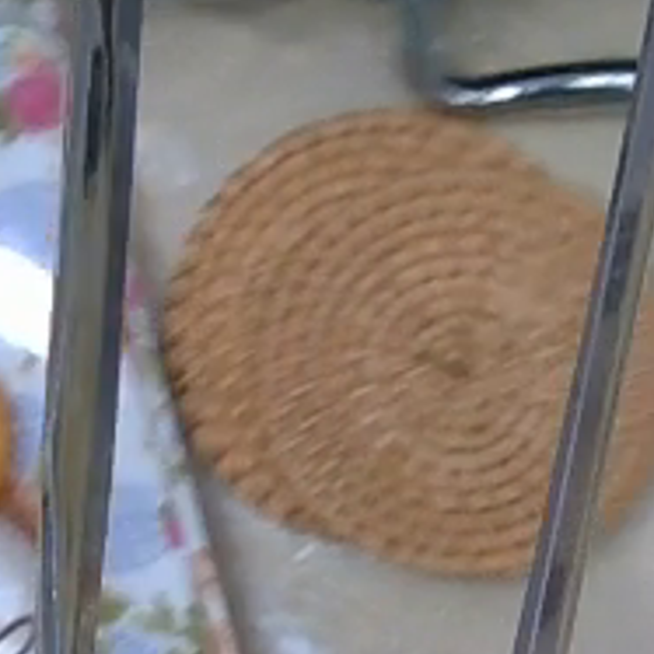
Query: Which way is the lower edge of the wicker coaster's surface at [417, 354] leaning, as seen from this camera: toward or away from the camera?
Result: toward the camera
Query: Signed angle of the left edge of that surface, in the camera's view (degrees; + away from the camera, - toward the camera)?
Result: 6
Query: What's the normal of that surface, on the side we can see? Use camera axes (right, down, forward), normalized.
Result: (-0.16, -0.17, -0.97)
